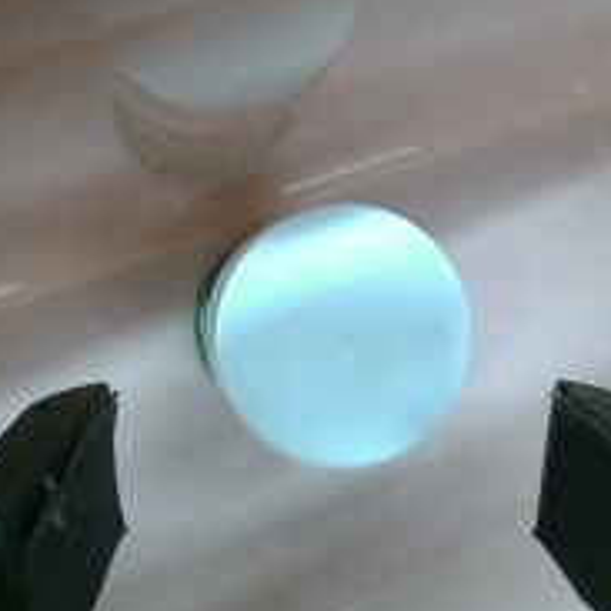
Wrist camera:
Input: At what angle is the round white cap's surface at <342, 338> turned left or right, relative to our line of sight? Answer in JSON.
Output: {"direction": "right", "degrees": 14}
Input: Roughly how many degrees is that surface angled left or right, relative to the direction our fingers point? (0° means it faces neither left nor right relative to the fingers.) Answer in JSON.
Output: {"direction": "right", "degrees": 8}
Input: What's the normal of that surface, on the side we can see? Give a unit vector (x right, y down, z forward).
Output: [0.19, -0.02, -0.98]
